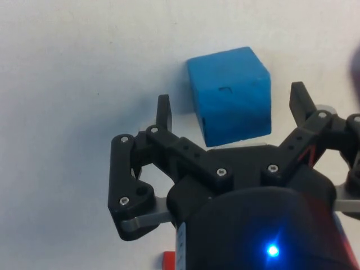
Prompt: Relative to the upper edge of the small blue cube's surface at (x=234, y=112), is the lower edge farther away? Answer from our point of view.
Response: yes

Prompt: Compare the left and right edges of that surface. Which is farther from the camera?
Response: the right edge

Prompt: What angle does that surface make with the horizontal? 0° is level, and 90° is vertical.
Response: 2°

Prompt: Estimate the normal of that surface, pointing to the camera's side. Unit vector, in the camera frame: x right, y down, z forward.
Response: [0.08, 0.57, -0.82]

